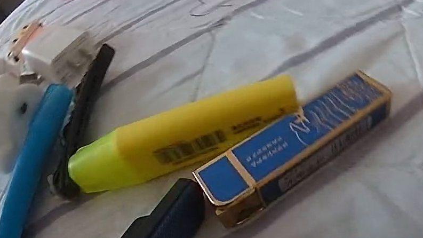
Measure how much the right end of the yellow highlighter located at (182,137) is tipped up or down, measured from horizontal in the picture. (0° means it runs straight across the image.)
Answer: 22 degrees up.
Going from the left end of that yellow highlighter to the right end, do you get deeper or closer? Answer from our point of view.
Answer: Closer.
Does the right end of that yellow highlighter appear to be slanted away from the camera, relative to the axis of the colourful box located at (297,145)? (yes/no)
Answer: No.
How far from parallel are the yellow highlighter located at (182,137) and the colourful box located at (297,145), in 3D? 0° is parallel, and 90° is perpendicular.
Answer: 17 degrees.
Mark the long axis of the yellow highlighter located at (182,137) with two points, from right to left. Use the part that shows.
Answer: (296,92) and (72,182)
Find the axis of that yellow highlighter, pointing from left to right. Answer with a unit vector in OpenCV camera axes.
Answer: (0.92, -0.36, -0.11)
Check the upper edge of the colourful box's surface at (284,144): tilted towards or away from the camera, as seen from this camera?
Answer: Away.
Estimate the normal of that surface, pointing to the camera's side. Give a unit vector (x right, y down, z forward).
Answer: (-0.24, -0.63, -0.74)
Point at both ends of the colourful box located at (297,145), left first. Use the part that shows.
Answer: (210,206) and (384,83)
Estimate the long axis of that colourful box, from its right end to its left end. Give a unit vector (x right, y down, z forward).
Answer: (-0.85, 0.51, -0.14)
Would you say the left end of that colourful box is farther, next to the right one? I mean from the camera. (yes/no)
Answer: No.
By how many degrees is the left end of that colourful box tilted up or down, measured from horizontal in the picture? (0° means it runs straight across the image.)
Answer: 35 degrees down.
